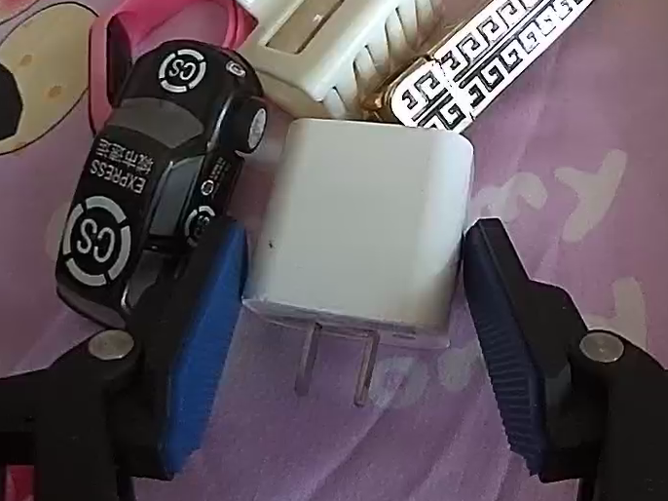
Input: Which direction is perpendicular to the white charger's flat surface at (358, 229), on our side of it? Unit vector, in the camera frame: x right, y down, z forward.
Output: x=-0.14, y=-0.26, z=-0.96
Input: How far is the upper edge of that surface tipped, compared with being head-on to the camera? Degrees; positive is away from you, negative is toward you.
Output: 17
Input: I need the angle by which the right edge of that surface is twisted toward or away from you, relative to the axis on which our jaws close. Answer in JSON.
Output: {"direction": "toward", "degrees": 7}
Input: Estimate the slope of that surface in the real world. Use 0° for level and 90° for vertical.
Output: 6°
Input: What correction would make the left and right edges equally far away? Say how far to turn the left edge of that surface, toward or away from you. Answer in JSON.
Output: {"turn": "toward", "degrees": 6}
